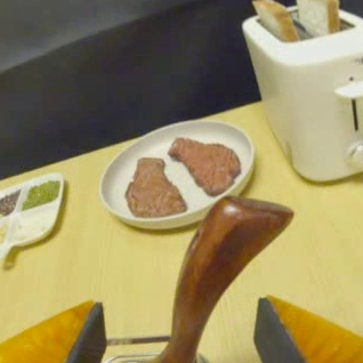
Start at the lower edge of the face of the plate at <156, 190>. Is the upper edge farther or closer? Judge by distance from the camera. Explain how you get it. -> Normal (right, down, forward): (-0.35, -0.70, -0.62)
Result: farther
